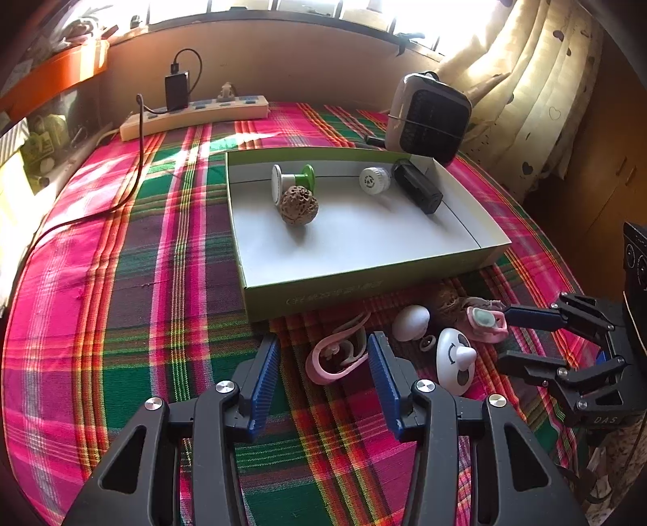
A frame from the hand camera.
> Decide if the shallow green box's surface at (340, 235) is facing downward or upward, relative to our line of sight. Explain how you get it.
Normal (right, down, forward): x=0.19, y=-0.62, z=-0.76
Result: Up
